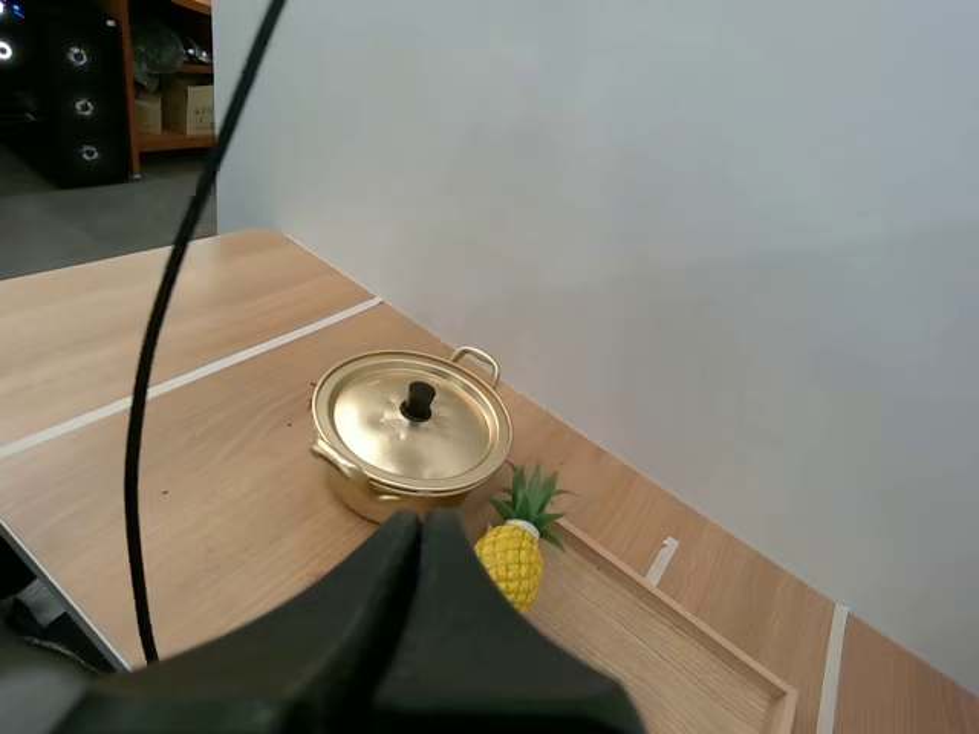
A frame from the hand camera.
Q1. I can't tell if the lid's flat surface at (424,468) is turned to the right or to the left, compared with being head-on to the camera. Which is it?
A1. to the right

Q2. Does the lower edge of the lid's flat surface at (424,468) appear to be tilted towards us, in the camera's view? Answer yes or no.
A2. yes

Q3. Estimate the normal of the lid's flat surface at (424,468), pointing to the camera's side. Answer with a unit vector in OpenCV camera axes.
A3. (0.28, -0.78, -0.55)

